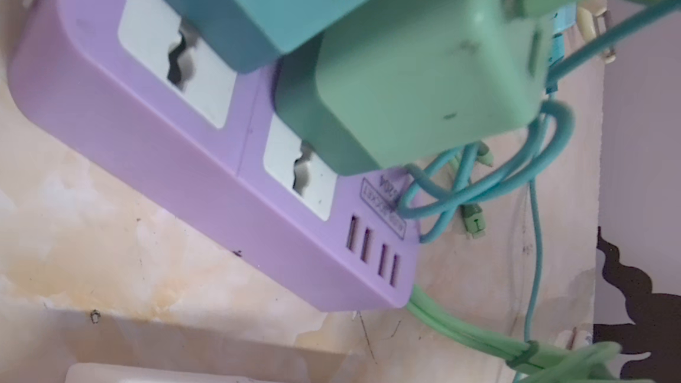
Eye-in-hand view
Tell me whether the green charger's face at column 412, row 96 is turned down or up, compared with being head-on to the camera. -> down
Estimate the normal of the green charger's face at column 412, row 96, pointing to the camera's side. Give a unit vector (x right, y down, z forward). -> x=-0.14, y=0.85, z=-0.51
